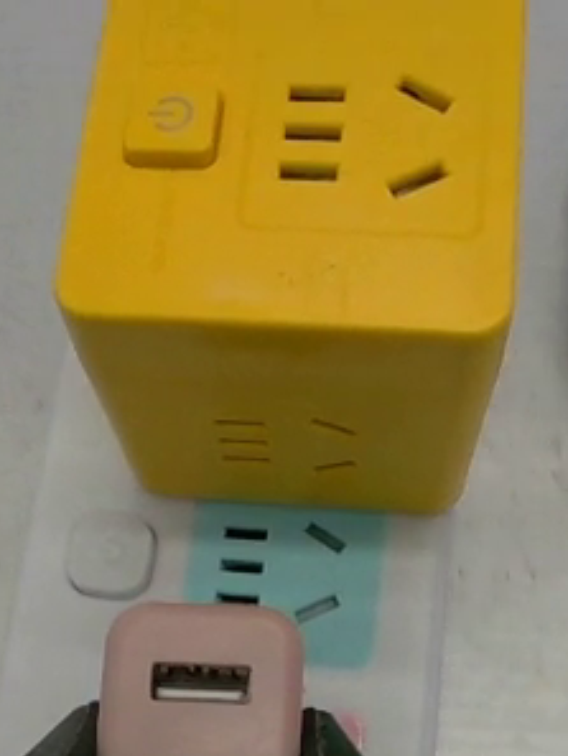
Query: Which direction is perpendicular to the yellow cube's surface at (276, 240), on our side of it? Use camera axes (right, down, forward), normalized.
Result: [-0.02, -0.47, -0.88]
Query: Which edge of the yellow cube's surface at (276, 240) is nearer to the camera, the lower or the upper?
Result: the lower edge
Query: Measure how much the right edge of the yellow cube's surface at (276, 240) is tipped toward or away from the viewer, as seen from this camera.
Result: 2° toward the viewer
